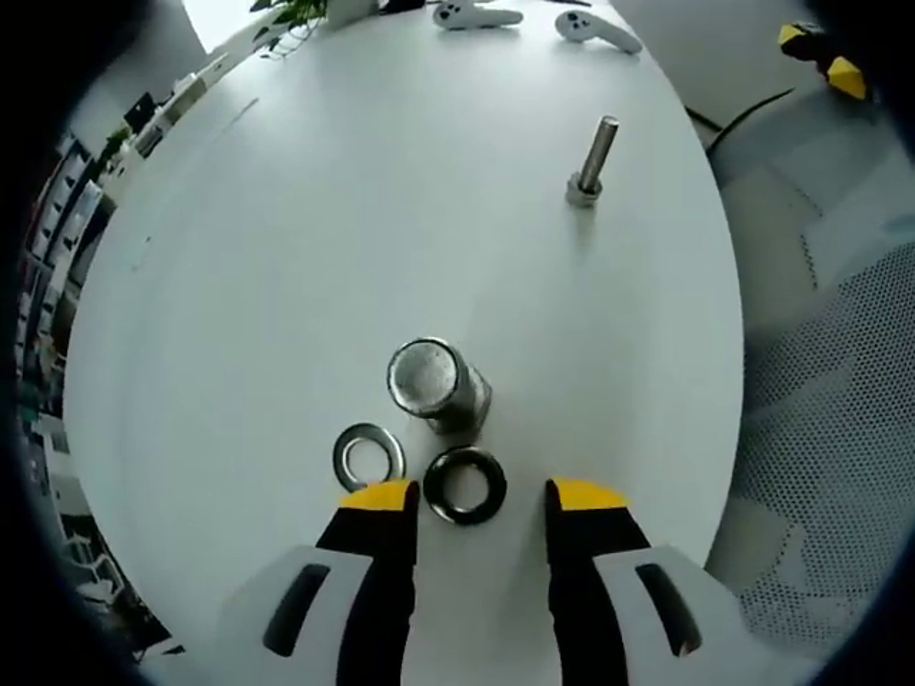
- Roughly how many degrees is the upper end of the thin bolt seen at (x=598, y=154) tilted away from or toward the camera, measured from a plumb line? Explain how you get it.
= Ends: upper (x=612, y=116); lower (x=583, y=191)
Axis, lower to upper (right, down, forward): (-0.09, -0.23, -0.97)
Up: (-0.08, -0.25, -0.97)
Result: toward by 1 degree
